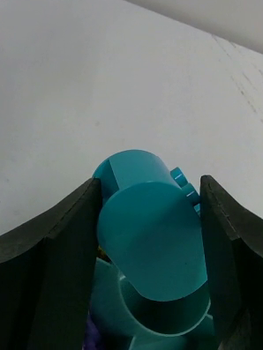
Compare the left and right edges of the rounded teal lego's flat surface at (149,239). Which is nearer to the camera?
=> left
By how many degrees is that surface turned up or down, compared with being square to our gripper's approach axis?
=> 32° up
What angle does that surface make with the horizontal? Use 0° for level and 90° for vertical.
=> 51°
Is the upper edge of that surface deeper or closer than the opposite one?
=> closer
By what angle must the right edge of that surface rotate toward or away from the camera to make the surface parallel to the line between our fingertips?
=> turn it 12° toward the camera
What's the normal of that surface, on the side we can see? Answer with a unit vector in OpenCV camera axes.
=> [0.12, 0.39, -0.91]
